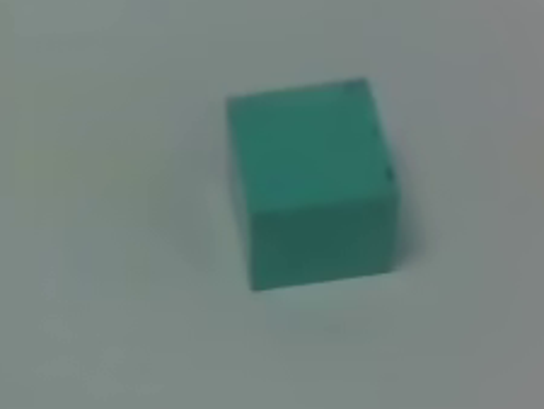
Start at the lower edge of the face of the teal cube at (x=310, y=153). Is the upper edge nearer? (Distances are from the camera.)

no

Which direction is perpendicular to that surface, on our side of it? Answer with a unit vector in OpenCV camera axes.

[0.00, -0.61, -0.79]

